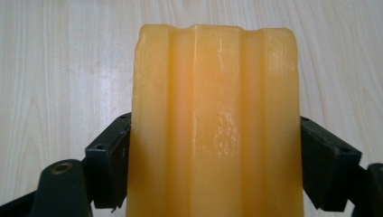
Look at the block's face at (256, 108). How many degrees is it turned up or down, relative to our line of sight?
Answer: up by 5 degrees
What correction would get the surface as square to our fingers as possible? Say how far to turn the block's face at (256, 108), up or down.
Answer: turn it down by 23 degrees
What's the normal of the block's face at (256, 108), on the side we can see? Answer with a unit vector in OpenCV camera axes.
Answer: (0.00, -0.08, -1.00)
